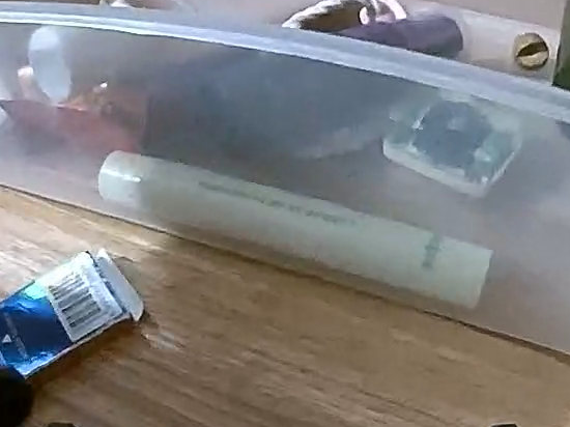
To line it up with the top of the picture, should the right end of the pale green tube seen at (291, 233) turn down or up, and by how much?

Turn it up by 16 degrees

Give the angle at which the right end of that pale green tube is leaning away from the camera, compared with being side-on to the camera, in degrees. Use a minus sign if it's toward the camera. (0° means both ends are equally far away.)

-18

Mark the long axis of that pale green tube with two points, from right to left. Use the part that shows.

(484, 290) and (96, 178)

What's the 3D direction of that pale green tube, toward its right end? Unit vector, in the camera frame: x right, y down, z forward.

[0.92, 0.26, -0.30]

